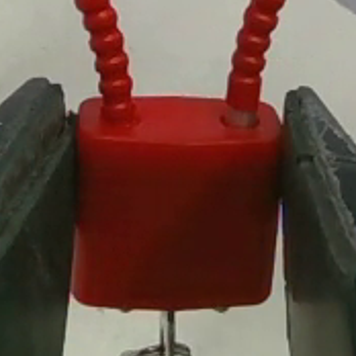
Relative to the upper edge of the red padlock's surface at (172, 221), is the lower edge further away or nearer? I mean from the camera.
further away
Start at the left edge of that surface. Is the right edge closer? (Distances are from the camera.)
no
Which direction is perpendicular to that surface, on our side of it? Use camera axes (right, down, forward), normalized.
(0.14, 0.46, -0.88)
